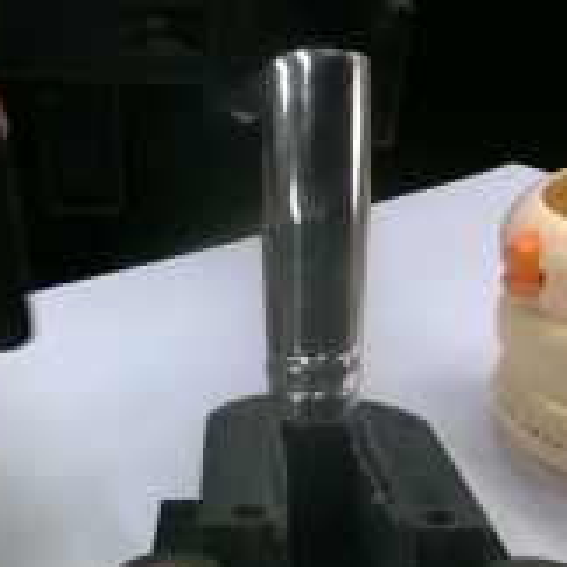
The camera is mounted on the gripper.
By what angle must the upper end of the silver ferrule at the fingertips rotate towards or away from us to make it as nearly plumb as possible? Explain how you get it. Ends: upper (319, 50); lower (313, 418)
Axis, lower to upper (right, down, forward): x=0.00, y=-1.00, z=0.01
Up: x=-0.12, y=-0.90, z=-0.41
Result: Turn it towards us by 25 degrees
